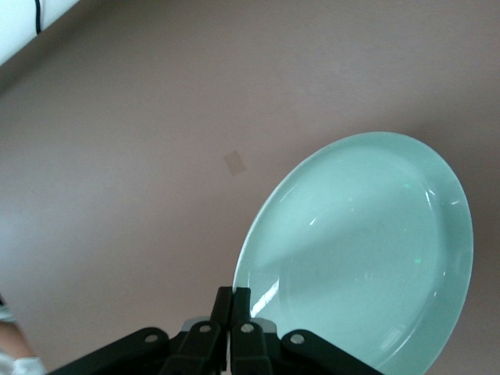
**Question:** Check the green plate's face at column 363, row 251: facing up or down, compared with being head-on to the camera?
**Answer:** down

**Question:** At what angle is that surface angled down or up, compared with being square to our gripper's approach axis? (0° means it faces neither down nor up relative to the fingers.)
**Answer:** down by 7 deg

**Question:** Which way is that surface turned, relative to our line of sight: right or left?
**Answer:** right

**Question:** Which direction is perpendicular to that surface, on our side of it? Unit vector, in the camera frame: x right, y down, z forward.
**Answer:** [0.15, 0.20, -0.97]

